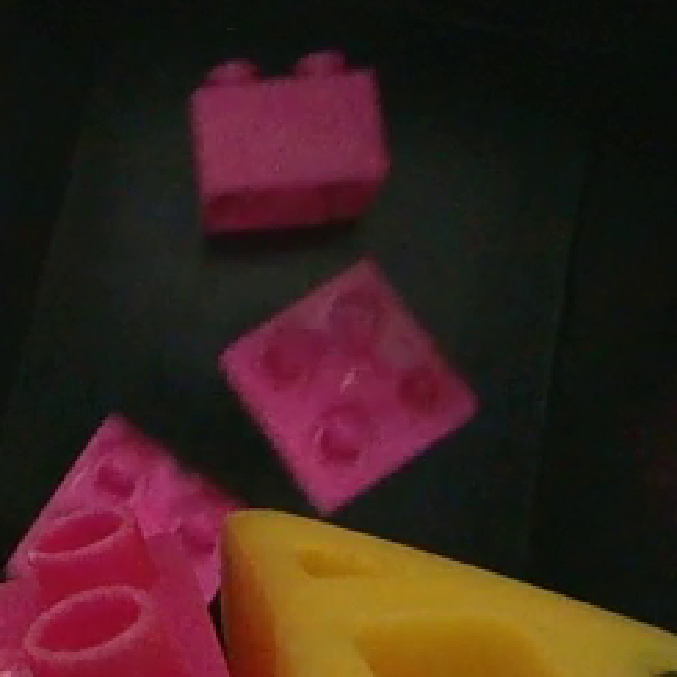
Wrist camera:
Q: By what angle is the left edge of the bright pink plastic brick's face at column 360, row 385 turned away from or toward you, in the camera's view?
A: toward by 6°
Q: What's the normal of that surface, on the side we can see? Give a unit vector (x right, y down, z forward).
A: (0.09, -0.08, -0.99)
